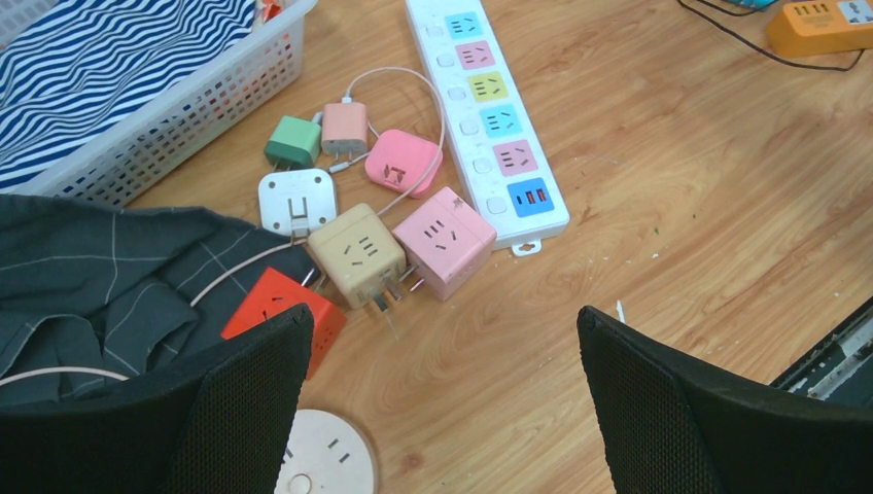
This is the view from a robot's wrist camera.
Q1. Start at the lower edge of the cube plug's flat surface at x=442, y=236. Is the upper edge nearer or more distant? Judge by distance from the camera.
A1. More distant.

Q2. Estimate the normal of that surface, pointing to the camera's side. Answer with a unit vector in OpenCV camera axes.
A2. [0.01, -0.37, -0.93]

